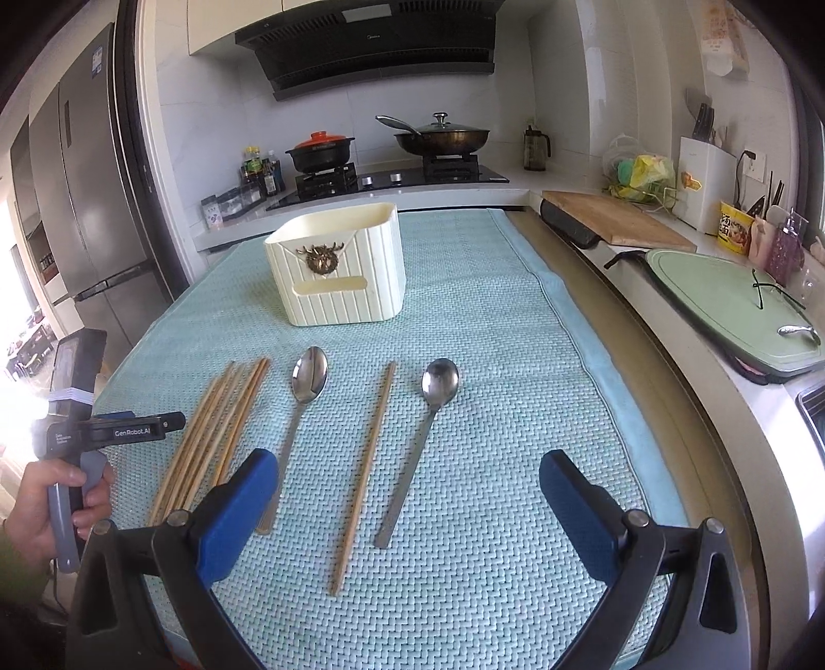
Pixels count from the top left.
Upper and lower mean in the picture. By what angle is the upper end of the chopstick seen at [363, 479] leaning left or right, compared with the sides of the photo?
Right by 14°.
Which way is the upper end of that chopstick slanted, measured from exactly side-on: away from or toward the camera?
Away.
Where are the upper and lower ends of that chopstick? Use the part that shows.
[393, 360] and [335, 595]
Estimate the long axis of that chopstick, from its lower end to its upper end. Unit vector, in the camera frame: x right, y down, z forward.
(0.12, -0.60, 0.79)
